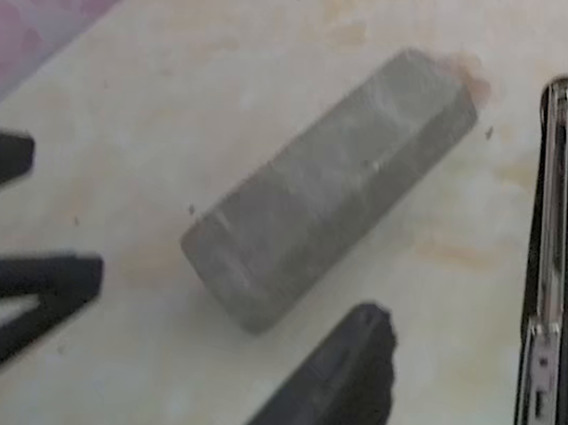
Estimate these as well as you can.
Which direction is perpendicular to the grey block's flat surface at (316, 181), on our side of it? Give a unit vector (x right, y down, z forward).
x=-0.45, y=-0.57, z=-0.69

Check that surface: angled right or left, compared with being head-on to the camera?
Left.

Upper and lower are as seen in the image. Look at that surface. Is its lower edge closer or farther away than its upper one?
Closer.

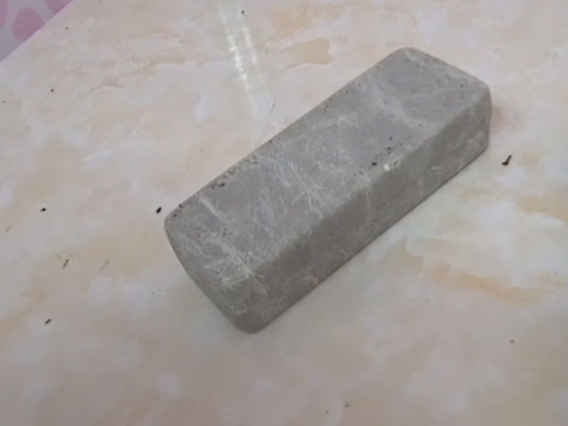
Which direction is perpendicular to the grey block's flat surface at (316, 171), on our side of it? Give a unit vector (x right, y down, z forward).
x=-0.26, y=-0.71, z=-0.65

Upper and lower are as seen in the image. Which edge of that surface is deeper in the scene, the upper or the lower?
Upper.

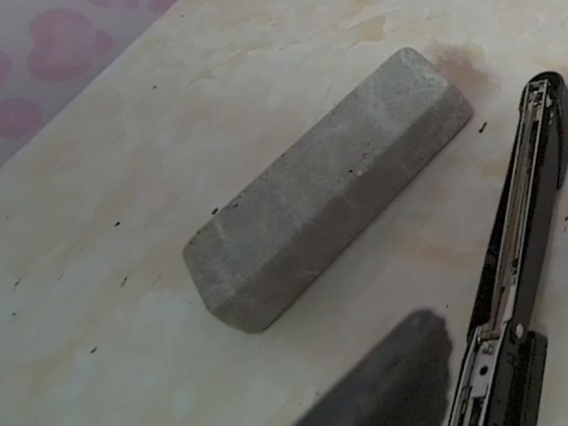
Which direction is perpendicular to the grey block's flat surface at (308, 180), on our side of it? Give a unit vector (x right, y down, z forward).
x=-0.62, y=-0.49, z=-0.61

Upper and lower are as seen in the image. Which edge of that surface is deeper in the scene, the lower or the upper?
Upper.

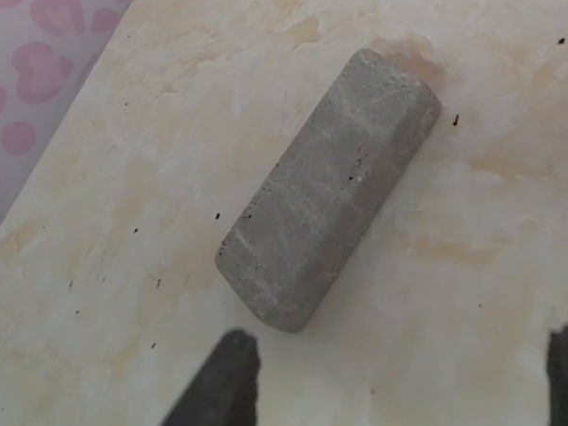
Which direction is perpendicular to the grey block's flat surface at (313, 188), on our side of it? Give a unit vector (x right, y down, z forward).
x=-0.58, y=-0.33, z=-0.75

